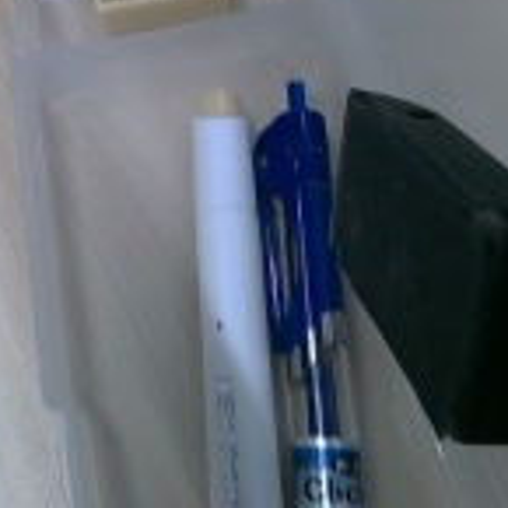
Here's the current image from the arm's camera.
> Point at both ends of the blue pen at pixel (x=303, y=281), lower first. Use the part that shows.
(x=322, y=507) and (x=285, y=82)
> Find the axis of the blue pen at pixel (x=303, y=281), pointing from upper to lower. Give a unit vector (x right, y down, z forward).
(0.04, 0.96, -0.28)
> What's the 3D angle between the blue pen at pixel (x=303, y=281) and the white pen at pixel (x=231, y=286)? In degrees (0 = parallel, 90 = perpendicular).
2 degrees
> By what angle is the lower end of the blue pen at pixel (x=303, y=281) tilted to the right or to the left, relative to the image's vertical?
to the right by 5 degrees
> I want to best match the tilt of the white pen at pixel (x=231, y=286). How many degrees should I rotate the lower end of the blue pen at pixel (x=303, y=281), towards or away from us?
turn it away from us by 2 degrees
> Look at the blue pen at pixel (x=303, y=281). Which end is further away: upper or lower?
the upper end
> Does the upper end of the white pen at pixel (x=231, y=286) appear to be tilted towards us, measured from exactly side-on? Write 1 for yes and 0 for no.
0
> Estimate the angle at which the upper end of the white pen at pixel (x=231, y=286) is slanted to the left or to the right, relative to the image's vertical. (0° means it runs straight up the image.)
to the left by 4 degrees
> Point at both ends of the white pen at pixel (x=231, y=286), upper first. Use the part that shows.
(x=217, y=92) and (x=247, y=507)
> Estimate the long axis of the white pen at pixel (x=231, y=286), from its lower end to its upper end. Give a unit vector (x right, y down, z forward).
(-0.06, -0.96, 0.26)
